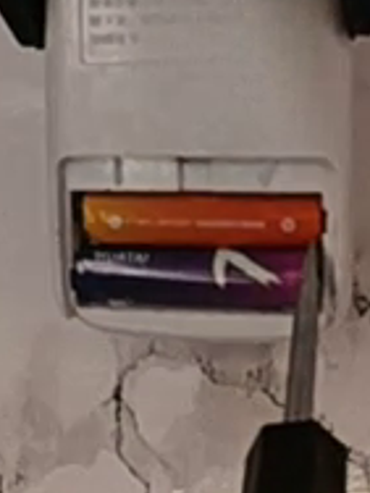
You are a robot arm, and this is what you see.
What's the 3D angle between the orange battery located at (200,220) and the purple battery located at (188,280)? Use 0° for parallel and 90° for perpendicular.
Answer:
2 deg
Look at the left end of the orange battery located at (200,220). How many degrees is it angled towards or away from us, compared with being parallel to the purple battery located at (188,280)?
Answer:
1 deg away from us
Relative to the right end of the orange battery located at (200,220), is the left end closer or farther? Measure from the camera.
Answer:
Farther
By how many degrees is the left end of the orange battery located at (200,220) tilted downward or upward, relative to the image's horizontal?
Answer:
0 deg
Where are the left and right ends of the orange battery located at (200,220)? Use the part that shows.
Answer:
(79,220) and (321,219)
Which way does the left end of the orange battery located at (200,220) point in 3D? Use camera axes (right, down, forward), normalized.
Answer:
[-0.98, 0.00, 0.19]
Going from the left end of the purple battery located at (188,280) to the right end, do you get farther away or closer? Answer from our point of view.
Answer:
Closer
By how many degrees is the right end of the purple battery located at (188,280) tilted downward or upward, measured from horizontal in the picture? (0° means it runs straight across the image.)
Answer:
2 deg downward
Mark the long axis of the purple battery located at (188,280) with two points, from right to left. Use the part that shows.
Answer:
(305,284) and (72,274)
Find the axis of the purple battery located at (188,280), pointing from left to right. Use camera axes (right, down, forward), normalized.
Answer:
[0.99, 0.03, -0.17]
